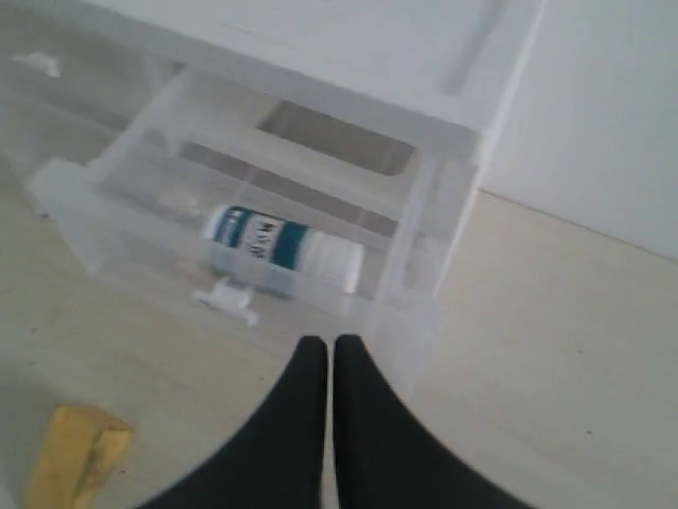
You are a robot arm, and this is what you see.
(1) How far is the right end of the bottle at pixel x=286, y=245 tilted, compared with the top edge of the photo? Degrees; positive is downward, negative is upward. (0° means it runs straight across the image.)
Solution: 19
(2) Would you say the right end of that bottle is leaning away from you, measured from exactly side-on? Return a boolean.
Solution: False
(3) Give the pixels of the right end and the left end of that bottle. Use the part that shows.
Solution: x=362, y=271 and x=207, y=217
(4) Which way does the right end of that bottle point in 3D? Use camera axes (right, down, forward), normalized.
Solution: (0.93, 0.33, -0.17)
